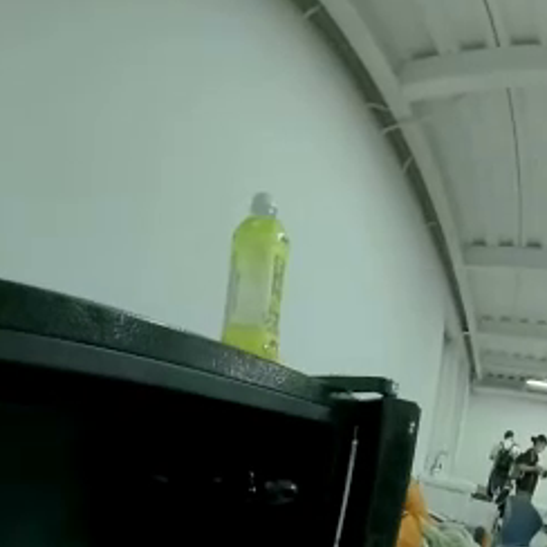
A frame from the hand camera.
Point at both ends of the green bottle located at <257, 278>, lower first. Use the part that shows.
<251, 357> and <263, 193>
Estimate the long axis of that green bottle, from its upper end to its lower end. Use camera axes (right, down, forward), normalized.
x=-0.06, y=0.90, z=-0.44
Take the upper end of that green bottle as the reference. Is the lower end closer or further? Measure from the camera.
closer
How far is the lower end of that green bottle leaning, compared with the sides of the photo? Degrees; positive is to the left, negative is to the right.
4
